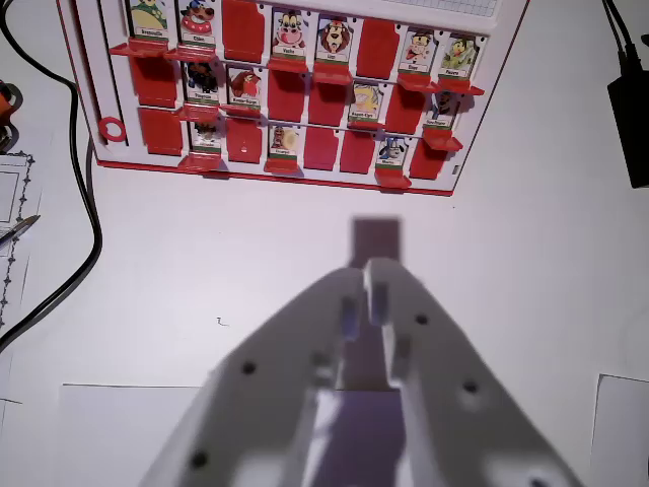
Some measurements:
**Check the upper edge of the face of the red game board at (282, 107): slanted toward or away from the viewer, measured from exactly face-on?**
Toward.

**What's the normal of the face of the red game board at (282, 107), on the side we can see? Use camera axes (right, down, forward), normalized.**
x=0.07, y=0.63, z=-0.77

